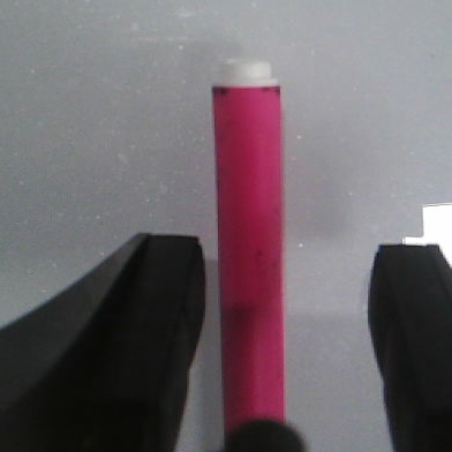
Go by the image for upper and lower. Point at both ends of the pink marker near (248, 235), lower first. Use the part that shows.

(251, 430) and (246, 60)

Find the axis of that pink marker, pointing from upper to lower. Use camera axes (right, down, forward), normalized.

[0.03, 0.96, 0.28]

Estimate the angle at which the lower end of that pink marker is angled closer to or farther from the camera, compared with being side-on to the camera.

19 degrees farther

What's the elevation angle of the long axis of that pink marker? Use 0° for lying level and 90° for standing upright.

1 degree

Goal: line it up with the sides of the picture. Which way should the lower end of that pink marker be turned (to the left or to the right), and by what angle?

turn it 1 degree left

